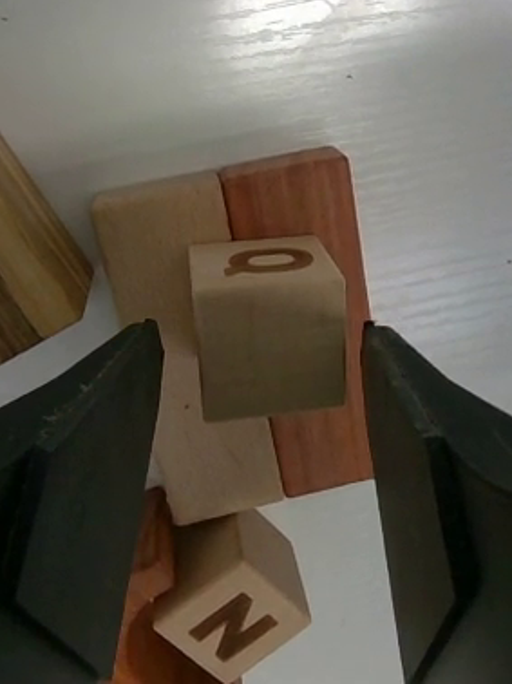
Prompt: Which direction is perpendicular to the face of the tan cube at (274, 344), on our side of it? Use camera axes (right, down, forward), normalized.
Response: [0.11, 0.41, -0.90]

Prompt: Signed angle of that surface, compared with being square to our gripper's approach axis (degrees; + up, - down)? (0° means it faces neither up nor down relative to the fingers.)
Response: 33

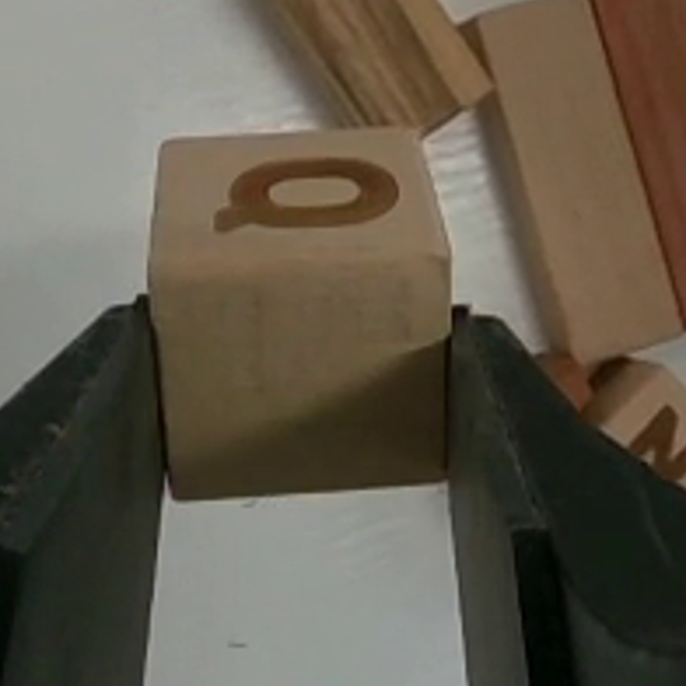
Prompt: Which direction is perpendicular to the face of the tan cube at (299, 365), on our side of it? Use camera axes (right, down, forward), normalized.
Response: [0.05, 0.54, -0.84]

